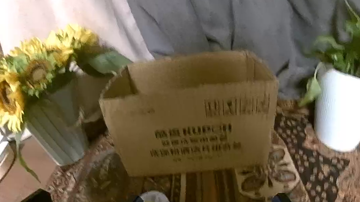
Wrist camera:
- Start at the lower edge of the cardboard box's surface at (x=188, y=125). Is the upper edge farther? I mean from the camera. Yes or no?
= no
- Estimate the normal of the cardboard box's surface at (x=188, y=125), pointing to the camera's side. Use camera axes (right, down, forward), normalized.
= [-0.04, 0.50, -0.86]
